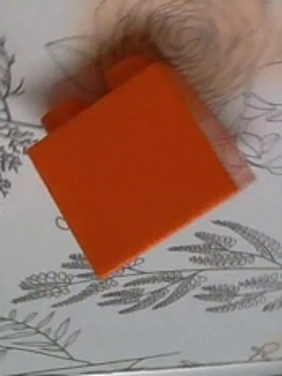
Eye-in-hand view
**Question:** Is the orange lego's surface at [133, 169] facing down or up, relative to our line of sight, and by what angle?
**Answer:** Down by 4°

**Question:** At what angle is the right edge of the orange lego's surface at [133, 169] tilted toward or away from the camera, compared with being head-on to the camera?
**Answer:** Toward by 15°

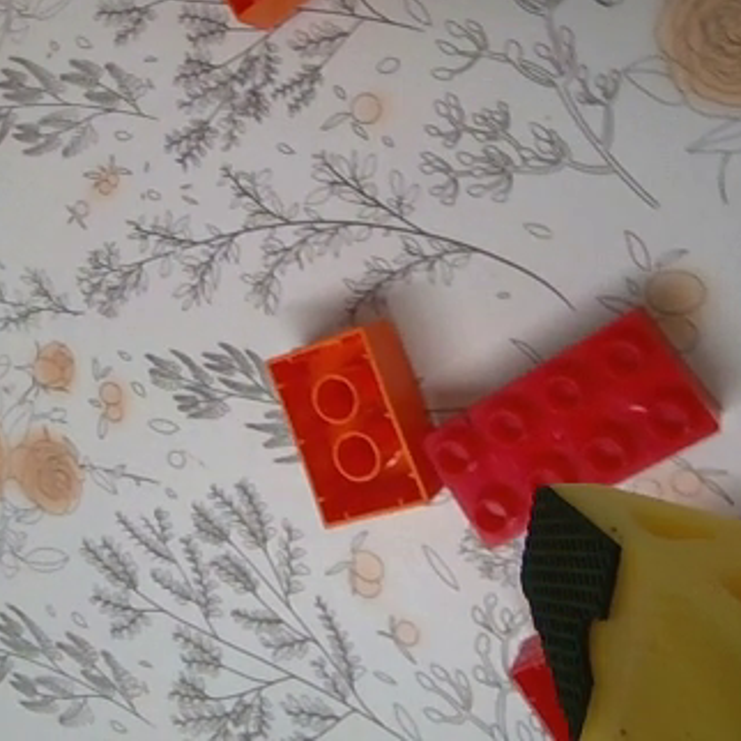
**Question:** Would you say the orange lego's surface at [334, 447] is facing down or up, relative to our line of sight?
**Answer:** Down

